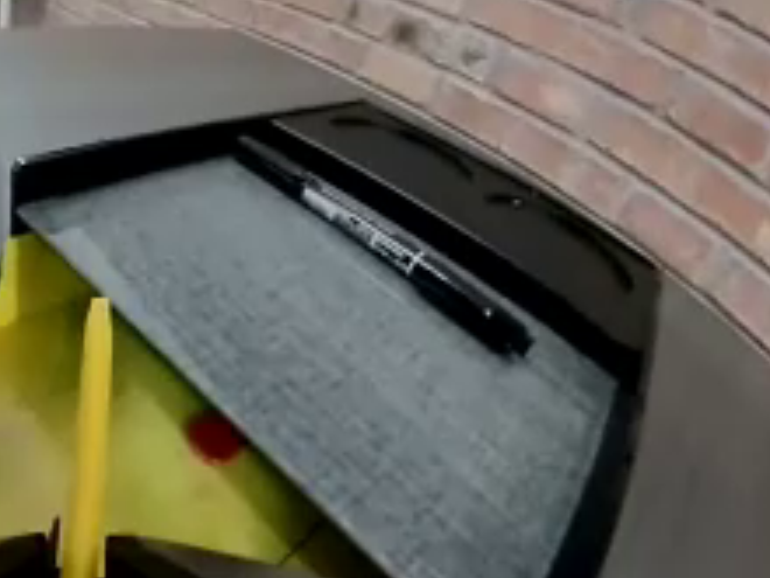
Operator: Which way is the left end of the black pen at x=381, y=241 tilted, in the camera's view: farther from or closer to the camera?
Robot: Farther.
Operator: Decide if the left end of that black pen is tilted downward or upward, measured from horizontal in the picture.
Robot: Up.
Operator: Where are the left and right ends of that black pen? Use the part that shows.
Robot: x=240, y=144 and x=525, y=353
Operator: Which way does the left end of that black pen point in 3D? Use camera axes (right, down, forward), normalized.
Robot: (-0.74, -0.60, 0.30)
